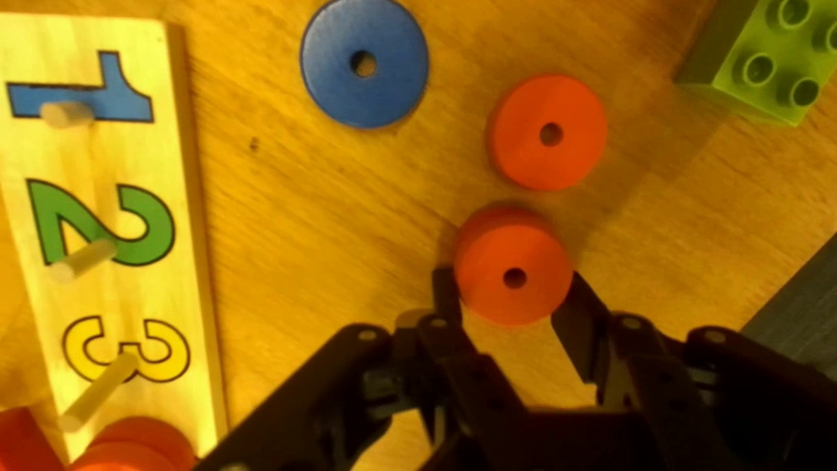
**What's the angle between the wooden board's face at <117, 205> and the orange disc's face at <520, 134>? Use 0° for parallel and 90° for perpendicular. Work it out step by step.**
Normal (right, down, forward): x=0.04, y=0.33, z=-0.94
Other normal: x=0.03, y=0.34, z=-0.94
Result: 1°

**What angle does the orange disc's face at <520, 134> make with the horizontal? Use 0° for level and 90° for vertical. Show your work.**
Normal (right, down, forward): x=0.03, y=0.34, z=-0.94
Up: x=0.05, y=0.32, z=-0.95
Result: 2°

